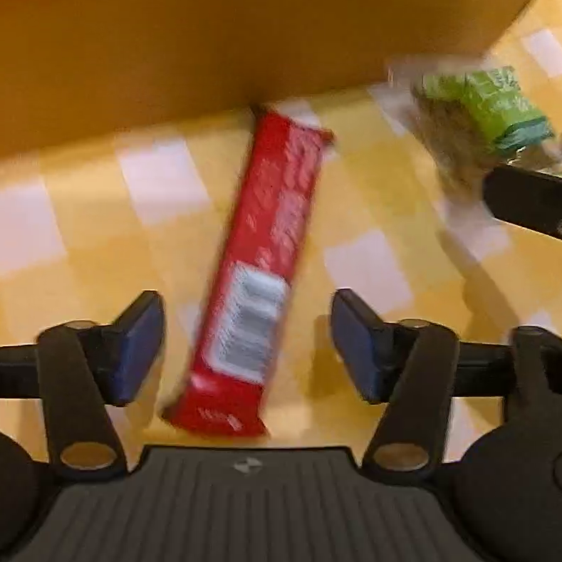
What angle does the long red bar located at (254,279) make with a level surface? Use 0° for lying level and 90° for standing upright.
0 deg
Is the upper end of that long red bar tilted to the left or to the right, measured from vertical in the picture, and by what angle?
Right by 15 deg
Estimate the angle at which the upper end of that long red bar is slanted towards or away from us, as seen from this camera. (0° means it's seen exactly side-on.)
Away by 18 deg
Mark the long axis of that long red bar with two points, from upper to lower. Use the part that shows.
(297,117) and (209,438)
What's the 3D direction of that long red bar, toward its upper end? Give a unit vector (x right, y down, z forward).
x=0.23, y=-0.93, z=0.29
